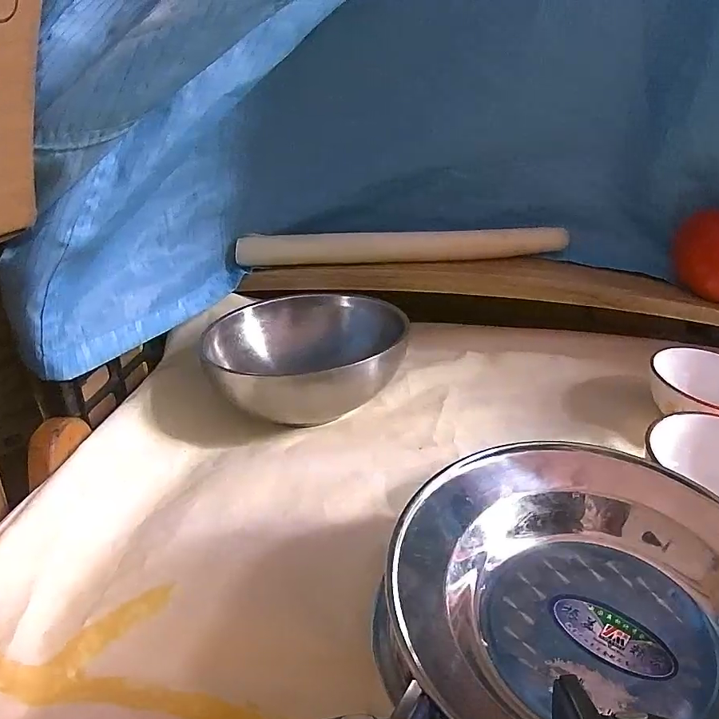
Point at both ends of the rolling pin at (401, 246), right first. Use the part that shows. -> (568, 247) and (235, 261)
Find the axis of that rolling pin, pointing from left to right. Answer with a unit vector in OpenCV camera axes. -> (1.00, -0.07, 0.02)
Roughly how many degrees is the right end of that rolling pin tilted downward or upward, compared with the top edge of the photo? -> Up by 2°.
